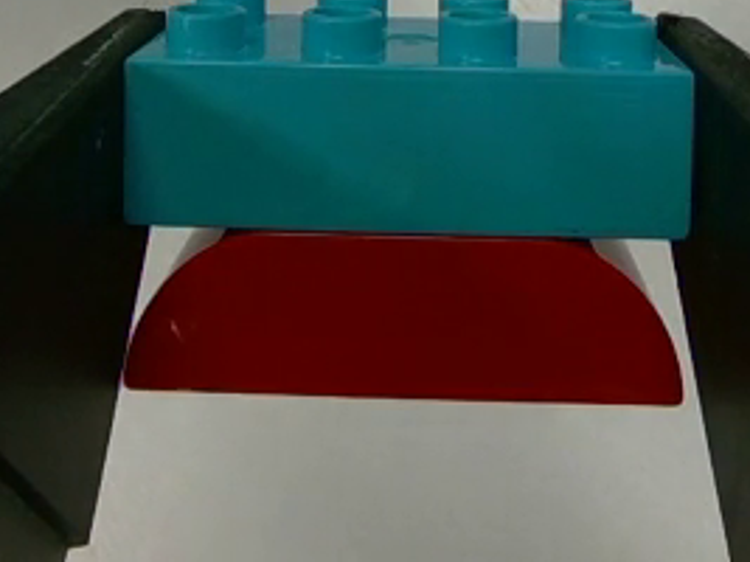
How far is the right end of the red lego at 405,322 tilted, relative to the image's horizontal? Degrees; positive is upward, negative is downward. -2
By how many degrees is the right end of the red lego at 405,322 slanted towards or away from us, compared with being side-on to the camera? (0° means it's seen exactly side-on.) 1 degree towards
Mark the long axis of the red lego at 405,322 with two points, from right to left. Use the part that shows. 678,331 and 132,311
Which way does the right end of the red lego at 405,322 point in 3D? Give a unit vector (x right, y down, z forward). x=1.00, y=0.04, z=-0.04
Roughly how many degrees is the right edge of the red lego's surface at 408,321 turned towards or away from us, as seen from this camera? 1 degree towards
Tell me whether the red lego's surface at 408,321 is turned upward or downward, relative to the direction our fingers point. Up
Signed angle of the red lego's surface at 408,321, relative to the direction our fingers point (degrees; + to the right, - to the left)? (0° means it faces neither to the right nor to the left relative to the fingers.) -1
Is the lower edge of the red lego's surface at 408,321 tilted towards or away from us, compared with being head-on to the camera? Away
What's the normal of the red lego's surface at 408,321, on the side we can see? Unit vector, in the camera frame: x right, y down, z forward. x=-0.05, y=0.40, z=-0.91
